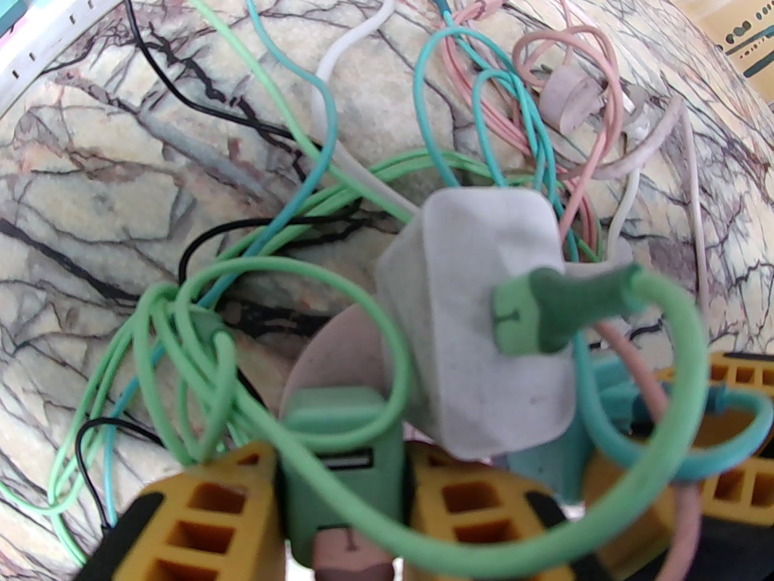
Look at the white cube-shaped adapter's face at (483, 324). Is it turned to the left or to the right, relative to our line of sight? Right.
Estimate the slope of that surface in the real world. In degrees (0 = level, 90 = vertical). 4 degrees.
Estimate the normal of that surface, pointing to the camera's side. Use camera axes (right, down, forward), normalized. [0.16, -0.12, -0.98]
